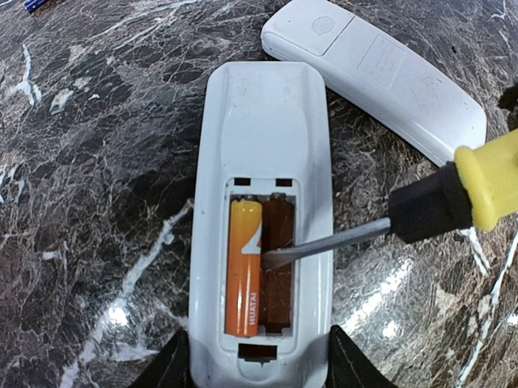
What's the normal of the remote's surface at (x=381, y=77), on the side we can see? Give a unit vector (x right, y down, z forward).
(0.07, -0.25, -0.97)
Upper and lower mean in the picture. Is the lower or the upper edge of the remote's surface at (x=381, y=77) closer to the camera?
The lower edge
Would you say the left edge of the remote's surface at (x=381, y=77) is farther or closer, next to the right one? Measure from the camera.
Closer
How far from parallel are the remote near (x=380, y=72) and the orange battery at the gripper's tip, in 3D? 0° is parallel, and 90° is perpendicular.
56 degrees
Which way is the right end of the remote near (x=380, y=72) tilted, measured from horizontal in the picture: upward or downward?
Downward
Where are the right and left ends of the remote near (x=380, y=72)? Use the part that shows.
(x=475, y=153) and (x=272, y=9)
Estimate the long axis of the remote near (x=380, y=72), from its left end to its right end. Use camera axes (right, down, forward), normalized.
(0.81, 0.58, -0.08)
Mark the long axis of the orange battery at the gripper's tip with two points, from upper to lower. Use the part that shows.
(x=245, y=200) and (x=241, y=336)
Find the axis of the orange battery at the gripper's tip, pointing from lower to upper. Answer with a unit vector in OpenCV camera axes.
(0.03, -0.98, 0.21)
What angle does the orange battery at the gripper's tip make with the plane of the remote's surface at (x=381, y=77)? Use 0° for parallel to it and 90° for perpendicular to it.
2 degrees
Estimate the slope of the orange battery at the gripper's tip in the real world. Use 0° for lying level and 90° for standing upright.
3 degrees
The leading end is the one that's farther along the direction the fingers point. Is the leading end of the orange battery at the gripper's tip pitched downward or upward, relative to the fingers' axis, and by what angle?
54 degrees upward
